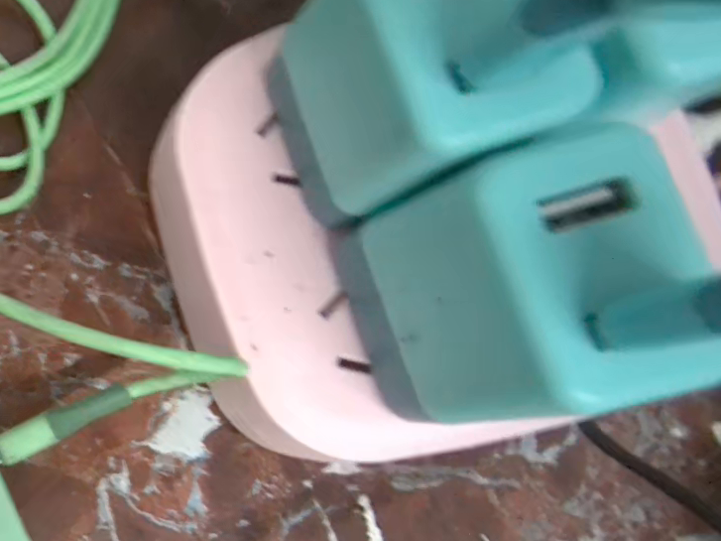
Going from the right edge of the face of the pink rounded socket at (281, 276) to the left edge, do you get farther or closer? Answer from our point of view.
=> closer
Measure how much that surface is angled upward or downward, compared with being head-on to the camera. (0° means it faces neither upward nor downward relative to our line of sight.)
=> 12° upward
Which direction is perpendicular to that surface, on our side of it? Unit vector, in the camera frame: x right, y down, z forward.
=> (0.39, -0.20, -0.90)
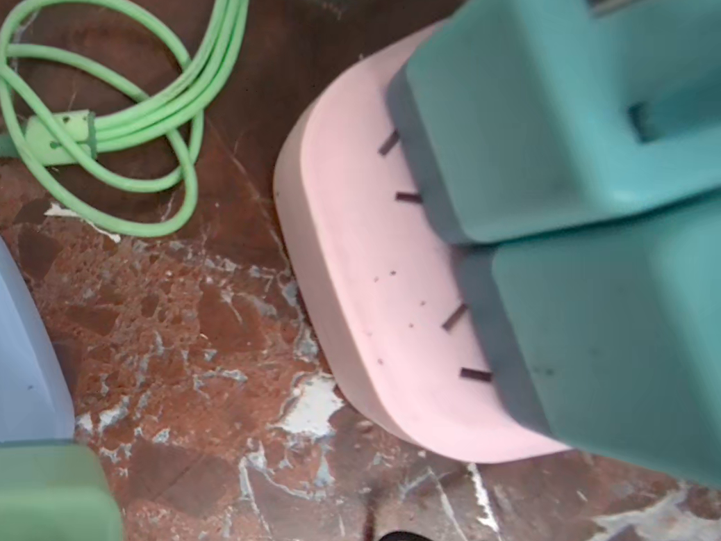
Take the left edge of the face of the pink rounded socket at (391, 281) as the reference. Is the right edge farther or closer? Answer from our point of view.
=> farther
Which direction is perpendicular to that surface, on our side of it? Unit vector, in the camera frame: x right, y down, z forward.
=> (0.34, -0.05, -0.94)
